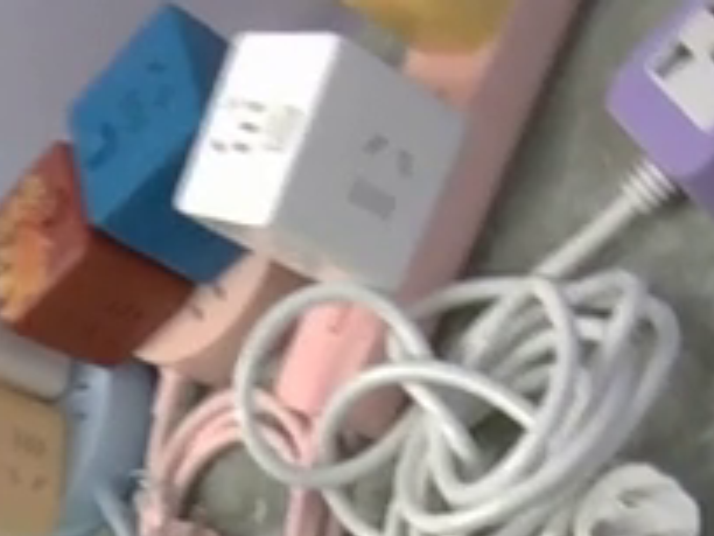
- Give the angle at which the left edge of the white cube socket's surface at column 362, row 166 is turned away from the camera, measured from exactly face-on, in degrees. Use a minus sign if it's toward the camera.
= -35
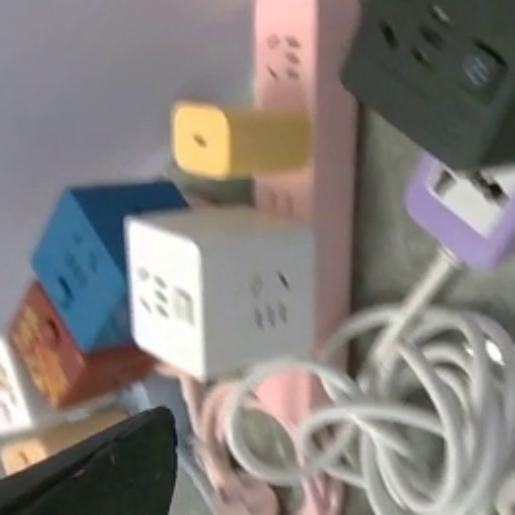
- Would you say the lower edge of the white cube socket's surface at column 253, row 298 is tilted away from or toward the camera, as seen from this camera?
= Away.
